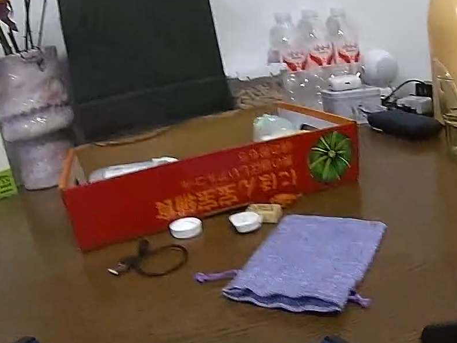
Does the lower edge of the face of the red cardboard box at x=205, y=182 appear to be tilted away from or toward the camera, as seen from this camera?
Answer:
away
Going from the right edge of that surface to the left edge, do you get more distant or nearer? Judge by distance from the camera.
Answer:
nearer
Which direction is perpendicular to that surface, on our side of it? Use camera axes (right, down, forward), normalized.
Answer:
x=0.30, y=0.27, z=-0.91
